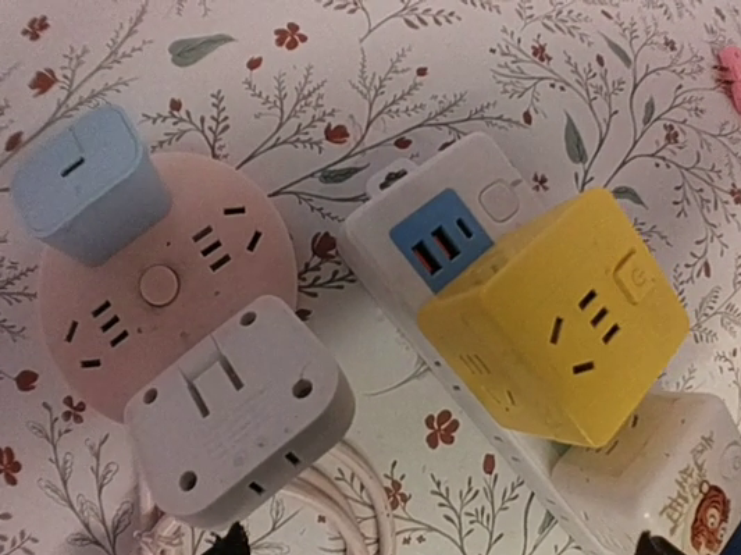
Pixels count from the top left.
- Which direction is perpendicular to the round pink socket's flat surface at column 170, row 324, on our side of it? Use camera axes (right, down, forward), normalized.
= x=0.20, y=-0.18, z=-0.96
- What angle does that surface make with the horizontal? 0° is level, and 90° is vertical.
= 0°
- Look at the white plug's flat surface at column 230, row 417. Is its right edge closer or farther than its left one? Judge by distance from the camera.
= closer
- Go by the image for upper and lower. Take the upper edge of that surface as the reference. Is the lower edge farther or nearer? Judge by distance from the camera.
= nearer
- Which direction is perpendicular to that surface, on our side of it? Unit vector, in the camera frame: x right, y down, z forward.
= x=-0.26, y=-0.69, z=-0.68
